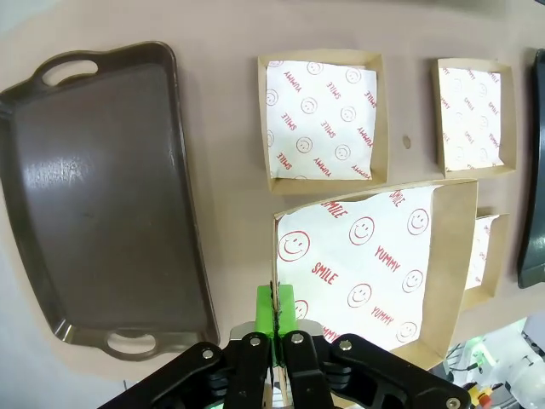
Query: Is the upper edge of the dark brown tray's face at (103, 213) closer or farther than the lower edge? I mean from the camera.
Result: closer
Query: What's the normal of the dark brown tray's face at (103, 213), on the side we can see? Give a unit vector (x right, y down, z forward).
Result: [0.04, 0.28, -0.96]
